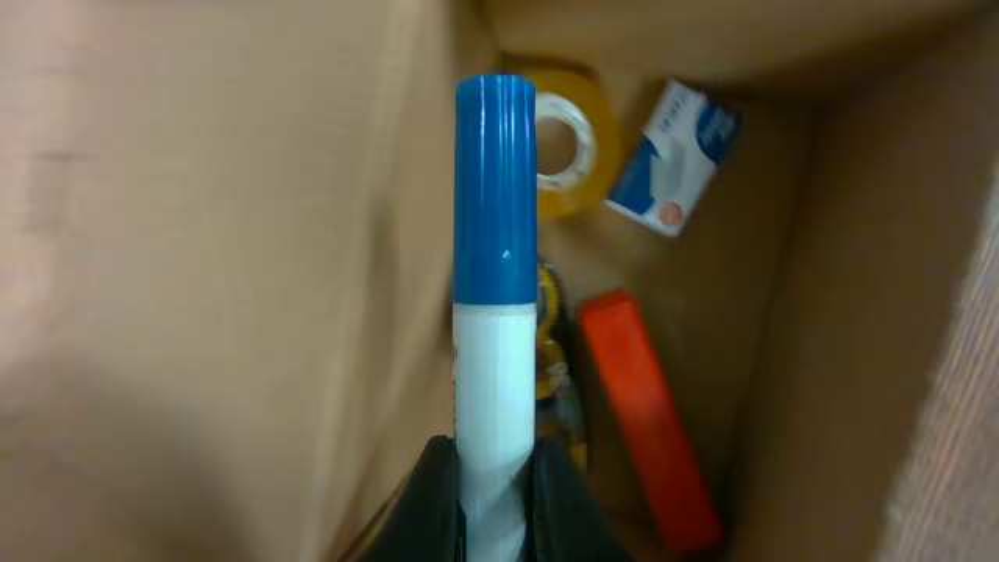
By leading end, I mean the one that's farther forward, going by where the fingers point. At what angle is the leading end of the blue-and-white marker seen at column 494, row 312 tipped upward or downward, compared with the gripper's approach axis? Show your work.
Ends: upper column 497, row 75; lower column 490, row 561
Axis, lower to upper (right, down, forward): x=0.01, y=-1.00, z=0.02
Fingers: x=0.01, y=-0.44, z=0.90
Result: Up by 63°.

